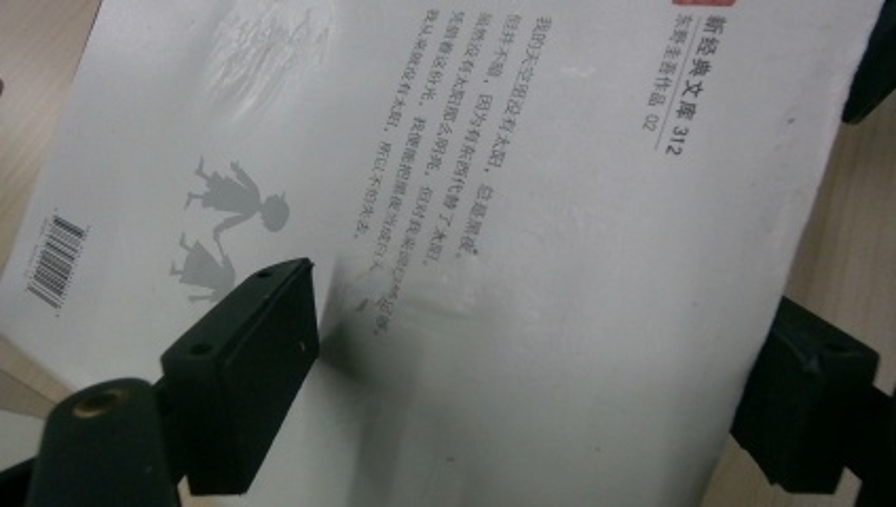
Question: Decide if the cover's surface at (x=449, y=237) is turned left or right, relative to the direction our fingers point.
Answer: Left.

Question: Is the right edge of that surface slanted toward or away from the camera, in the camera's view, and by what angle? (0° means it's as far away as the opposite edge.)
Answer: 25 degrees toward the camera.

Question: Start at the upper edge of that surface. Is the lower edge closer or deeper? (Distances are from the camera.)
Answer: Closer.

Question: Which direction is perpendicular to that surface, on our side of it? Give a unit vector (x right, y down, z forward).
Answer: (-0.42, -0.11, -0.90)

